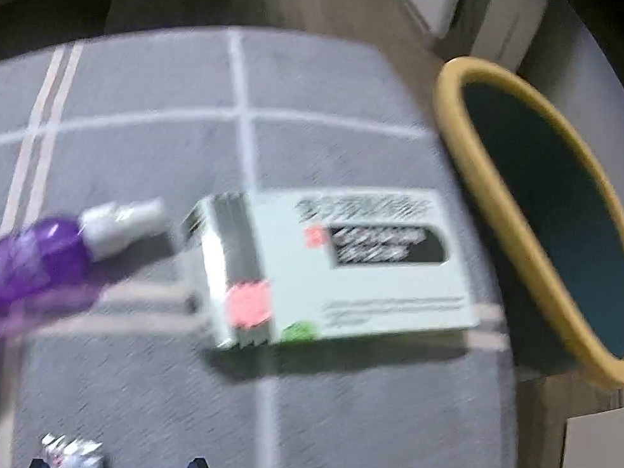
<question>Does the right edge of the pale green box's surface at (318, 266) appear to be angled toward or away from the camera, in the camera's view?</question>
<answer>Away from the camera.</answer>
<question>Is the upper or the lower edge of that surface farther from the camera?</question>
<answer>The upper edge.</answer>
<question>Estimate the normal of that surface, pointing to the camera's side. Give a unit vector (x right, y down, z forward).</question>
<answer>[0.21, -0.53, -0.82]</answer>
